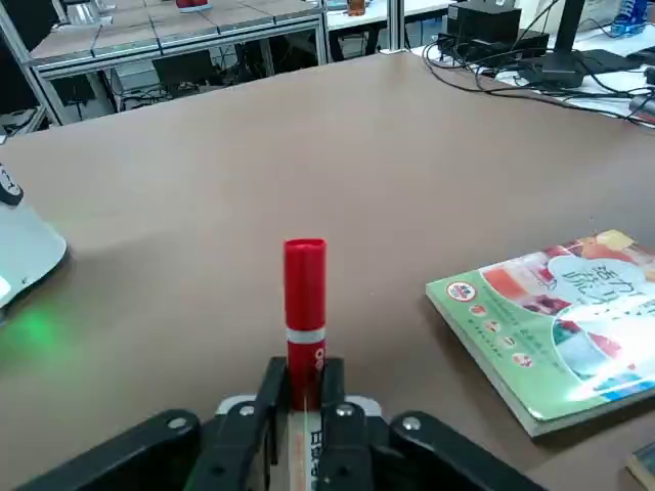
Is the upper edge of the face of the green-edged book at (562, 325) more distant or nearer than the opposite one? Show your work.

Normal (right, down, forward): x=-0.09, y=-0.81, z=-0.58
Result: more distant

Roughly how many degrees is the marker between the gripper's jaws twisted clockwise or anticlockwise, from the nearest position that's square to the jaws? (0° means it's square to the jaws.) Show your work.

Ends: lower (306, 409); upper (305, 238)
Axis, upper to lower (right, down, forward): x=-0.01, y=0.98, z=0.22
Fingers: x=0.02, y=-0.11, z=0.99
Result: clockwise by 1°

